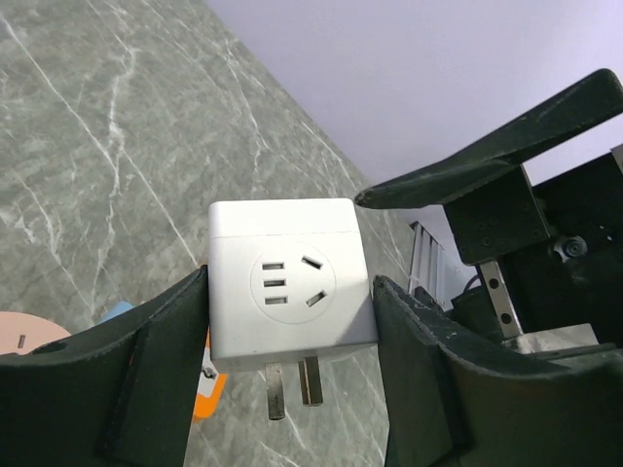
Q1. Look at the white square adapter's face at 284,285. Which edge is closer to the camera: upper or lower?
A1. lower

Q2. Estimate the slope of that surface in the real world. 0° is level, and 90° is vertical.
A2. 32 deg

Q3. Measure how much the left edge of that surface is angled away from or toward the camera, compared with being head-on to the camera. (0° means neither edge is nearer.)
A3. toward by 9 deg

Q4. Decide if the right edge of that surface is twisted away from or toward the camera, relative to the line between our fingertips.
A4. away

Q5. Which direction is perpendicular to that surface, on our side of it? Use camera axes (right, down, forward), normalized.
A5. (0.22, -0.41, -0.89)

